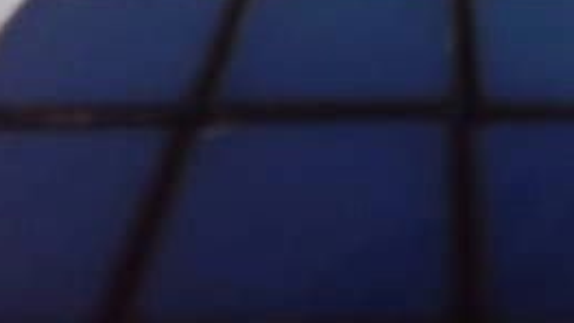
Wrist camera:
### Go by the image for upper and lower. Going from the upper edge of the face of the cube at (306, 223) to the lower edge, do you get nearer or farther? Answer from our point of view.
Nearer

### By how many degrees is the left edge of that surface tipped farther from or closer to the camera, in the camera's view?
4° farther

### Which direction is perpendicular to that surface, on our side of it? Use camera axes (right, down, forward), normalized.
[-0.06, -0.74, -0.67]

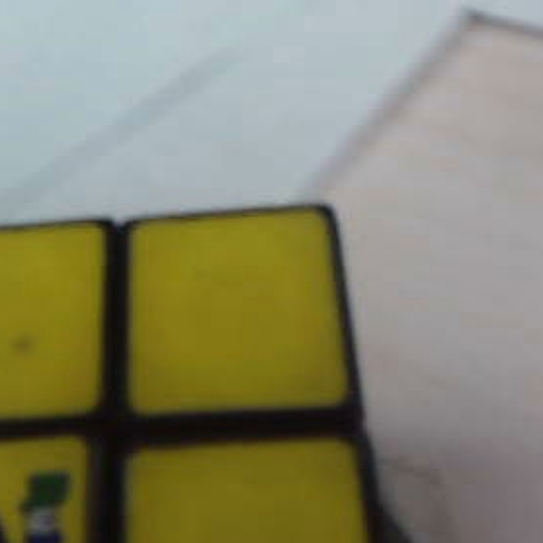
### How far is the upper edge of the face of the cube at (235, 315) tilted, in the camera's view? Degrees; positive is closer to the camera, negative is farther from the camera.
-25

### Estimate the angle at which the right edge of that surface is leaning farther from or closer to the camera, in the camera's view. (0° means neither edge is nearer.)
7° closer

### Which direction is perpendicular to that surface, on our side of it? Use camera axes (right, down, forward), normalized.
[-0.08, -0.47, -0.88]

